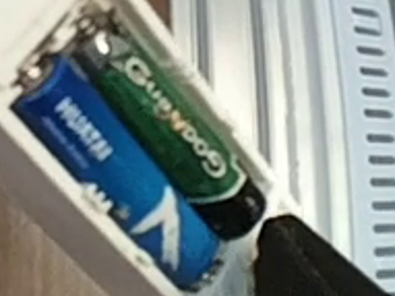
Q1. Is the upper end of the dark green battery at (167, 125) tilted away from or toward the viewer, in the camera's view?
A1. Toward the viewer

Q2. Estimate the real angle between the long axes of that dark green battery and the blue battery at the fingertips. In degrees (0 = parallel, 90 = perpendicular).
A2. 5°

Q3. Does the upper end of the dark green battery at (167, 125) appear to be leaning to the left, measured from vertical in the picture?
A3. Yes

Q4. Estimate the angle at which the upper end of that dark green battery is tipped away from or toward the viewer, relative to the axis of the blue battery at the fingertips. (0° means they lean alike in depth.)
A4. Away from the viewer by 5°

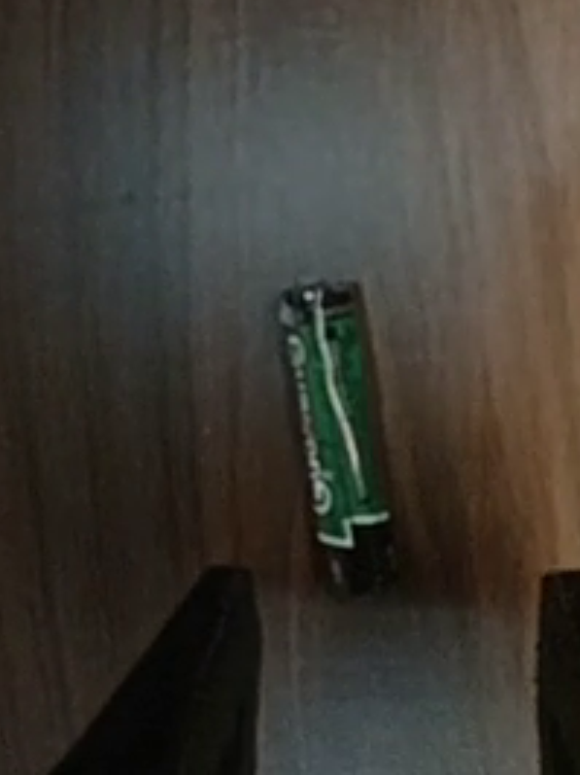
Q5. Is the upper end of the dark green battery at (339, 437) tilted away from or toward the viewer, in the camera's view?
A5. Toward the viewer

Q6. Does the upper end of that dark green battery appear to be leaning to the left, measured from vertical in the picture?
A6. Yes

